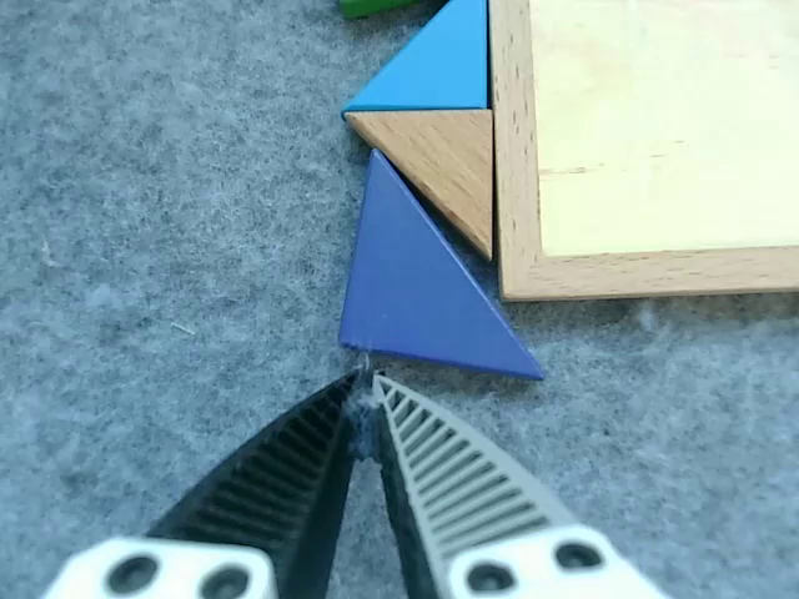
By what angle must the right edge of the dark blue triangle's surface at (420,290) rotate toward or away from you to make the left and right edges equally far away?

turn it away from me by 2°

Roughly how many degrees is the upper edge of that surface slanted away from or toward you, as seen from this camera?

away from me by 6°

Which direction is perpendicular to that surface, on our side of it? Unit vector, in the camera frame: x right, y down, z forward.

[-0.07, -0.08, -0.99]

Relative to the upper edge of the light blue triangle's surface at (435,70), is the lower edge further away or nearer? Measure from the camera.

nearer

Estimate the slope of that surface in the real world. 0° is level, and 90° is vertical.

1°

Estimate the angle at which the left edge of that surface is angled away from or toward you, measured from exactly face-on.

away from me by 2°

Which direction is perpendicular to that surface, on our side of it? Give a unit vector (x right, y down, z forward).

[-0.09, -0.09, -0.99]

